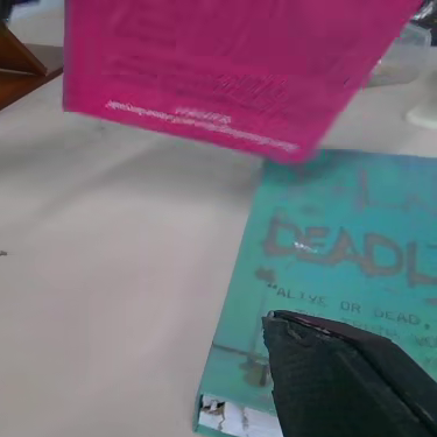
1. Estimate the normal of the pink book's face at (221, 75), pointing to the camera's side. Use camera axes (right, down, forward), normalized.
[-0.07, 0.73, -0.68]
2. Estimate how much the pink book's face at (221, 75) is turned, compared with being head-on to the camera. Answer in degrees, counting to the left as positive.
3
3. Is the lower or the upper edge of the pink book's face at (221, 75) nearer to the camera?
Upper.
